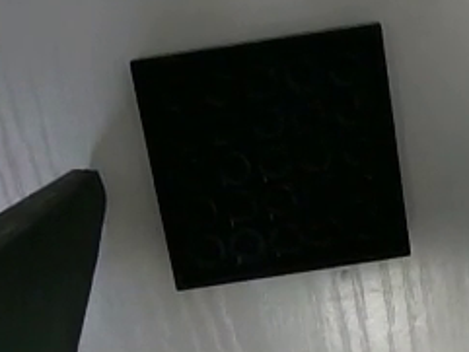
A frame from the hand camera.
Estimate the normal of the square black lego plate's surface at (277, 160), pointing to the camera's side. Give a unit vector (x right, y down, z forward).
(-0.07, 0.32, -0.94)
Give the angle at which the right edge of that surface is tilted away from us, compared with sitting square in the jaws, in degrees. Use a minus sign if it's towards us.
2
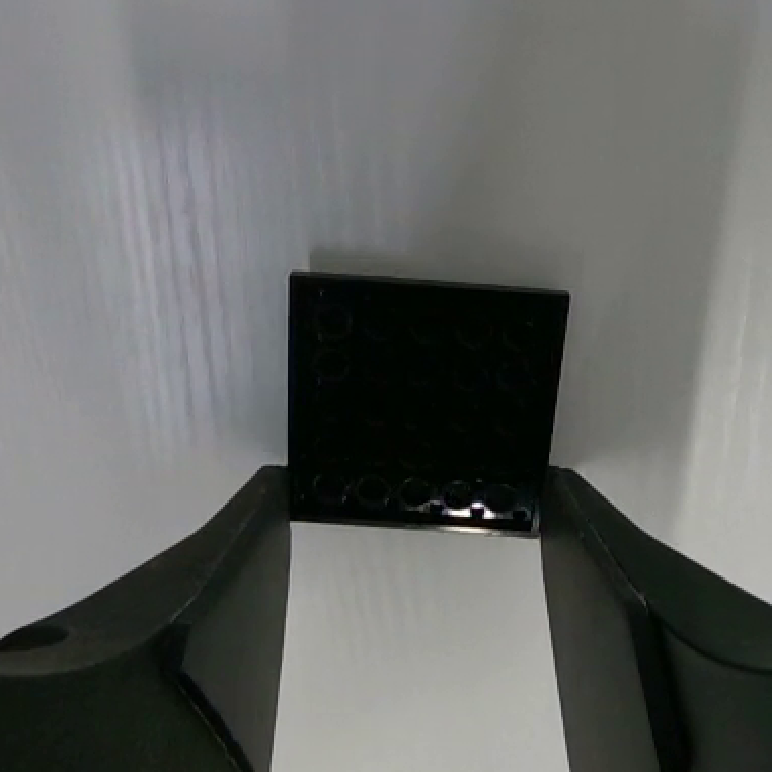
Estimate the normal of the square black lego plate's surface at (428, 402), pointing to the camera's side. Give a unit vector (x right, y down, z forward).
(-0.08, 0.32, -0.95)
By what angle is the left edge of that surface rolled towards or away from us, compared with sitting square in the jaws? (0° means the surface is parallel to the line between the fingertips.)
away by 2 deg
